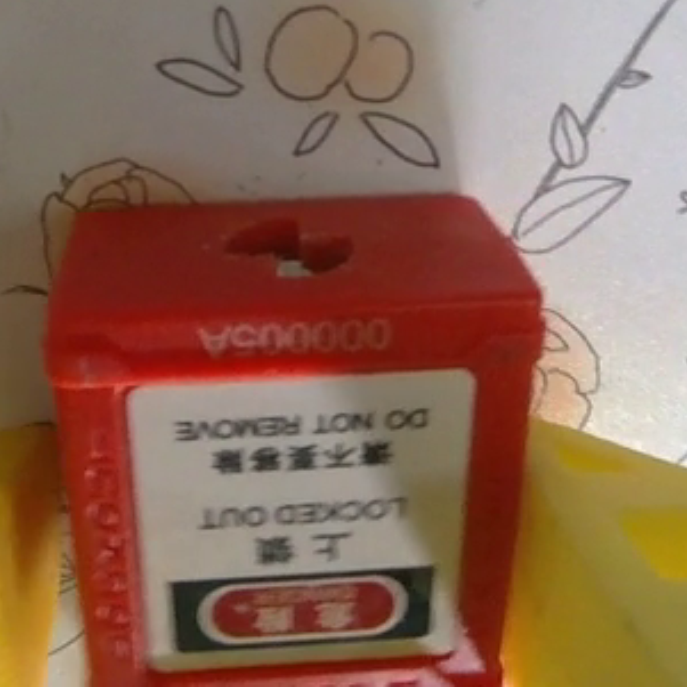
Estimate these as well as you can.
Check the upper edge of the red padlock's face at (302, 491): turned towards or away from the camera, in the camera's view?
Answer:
towards the camera
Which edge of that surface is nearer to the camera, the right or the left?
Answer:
the left edge
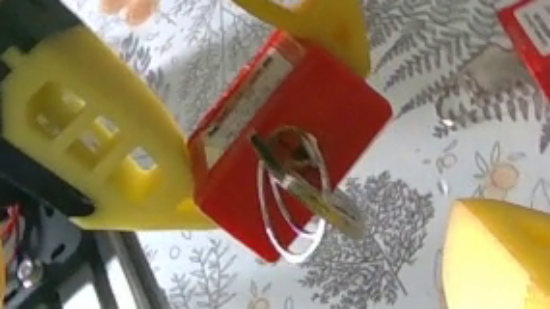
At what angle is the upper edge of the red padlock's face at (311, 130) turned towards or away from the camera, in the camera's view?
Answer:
14 degrees towards the camera
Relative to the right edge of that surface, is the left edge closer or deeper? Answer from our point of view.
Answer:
closer
